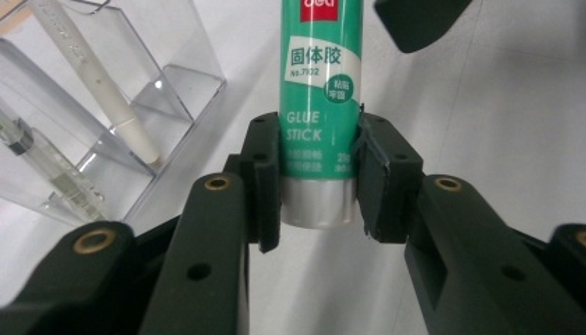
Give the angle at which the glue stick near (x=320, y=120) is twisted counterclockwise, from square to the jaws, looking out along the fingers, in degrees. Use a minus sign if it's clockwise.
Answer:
-1
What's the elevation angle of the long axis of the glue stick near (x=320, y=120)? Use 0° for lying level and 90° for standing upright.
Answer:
34°.
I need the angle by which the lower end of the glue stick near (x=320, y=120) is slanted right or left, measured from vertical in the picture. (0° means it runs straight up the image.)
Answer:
1° left.
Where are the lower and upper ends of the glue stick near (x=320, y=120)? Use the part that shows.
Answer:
(x=318, y=228) and (x=323, y=0)
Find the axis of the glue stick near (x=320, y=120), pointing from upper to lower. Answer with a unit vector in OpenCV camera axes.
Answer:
x=-0.01, y=1.00, z=0.08
